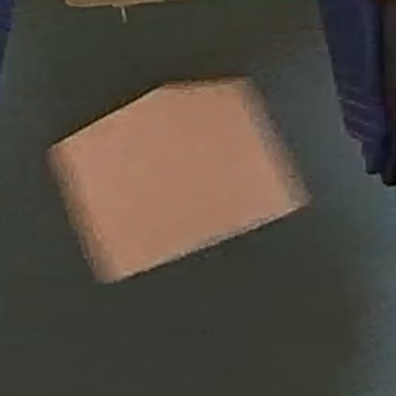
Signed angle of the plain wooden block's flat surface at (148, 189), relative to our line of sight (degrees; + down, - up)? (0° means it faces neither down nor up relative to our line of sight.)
-6
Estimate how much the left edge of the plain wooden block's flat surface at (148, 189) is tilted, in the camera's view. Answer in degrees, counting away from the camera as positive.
-1
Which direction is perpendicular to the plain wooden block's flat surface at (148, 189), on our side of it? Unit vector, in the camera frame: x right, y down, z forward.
(0.05, -0.10, -0.99)
